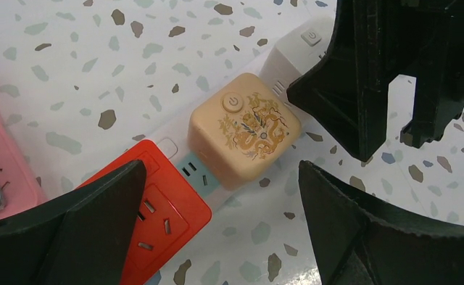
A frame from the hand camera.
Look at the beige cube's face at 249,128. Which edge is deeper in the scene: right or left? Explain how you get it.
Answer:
Normal (right, down, forward): [0.16, -0.28, -0.95]
Result: the right edge
